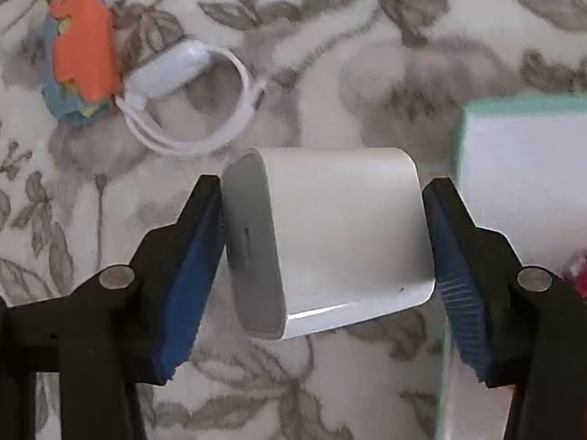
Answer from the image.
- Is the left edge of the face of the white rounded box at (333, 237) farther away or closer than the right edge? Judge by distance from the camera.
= closer
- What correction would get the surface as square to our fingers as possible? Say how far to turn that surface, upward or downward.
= turn it 41 degrees down
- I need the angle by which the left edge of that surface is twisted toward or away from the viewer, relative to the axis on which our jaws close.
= 16 degrees toward
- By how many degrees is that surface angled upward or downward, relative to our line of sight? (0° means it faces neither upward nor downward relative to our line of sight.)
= 5 degrees up
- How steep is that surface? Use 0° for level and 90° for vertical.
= 24 degrees
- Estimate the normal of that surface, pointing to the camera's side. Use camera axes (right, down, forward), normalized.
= x=0.22, y=-0.12, z=-0.97
